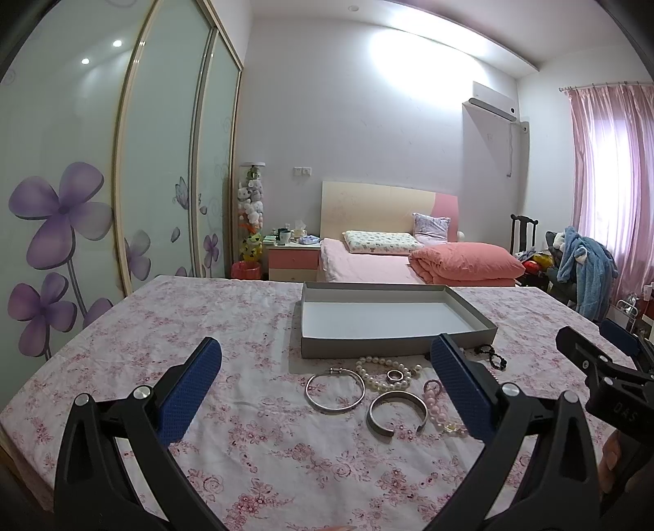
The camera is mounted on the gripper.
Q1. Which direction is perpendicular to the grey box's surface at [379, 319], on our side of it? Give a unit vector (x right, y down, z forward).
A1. [0.06, -0.95, -0.31]

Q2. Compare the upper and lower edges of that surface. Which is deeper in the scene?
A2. the upper edge

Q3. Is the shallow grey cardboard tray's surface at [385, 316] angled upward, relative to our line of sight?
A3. yes

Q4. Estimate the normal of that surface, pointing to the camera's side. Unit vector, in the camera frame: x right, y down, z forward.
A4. [0.06, -0.95, -0.31]

